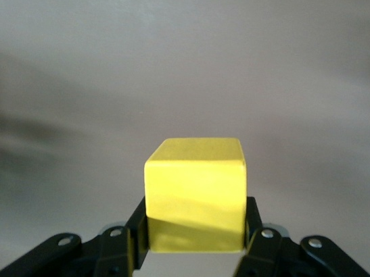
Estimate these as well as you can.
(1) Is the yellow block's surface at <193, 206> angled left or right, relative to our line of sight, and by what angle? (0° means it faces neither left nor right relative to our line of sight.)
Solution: left by 5°
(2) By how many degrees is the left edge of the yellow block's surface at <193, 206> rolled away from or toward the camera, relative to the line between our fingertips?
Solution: 0°
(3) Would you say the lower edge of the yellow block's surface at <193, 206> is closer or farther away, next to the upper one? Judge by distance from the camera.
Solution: farther away
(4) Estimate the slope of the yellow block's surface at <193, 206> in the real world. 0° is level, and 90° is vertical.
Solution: 10°
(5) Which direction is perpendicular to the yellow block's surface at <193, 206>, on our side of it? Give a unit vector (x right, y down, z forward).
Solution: x=-0.12, y=0.16, z=-0.98
